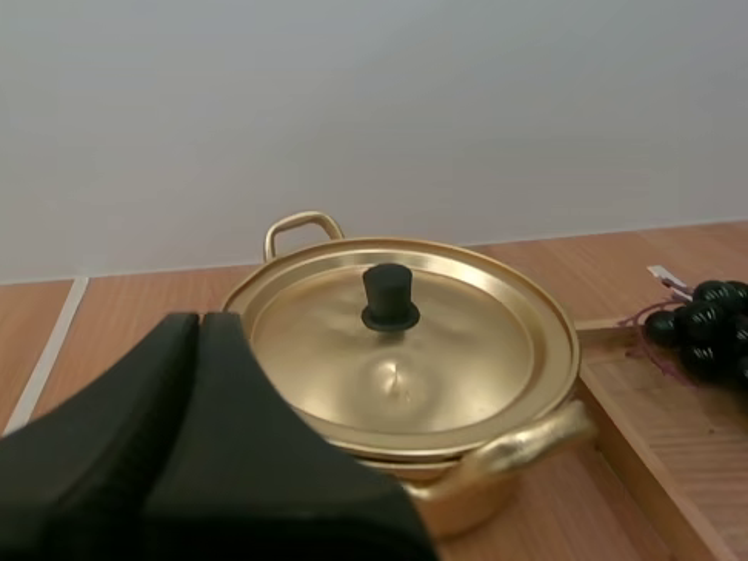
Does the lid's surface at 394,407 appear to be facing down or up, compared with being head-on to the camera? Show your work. Normal (right, down, forward): [-0.01, -0.85, -0.53]
Result: Up.
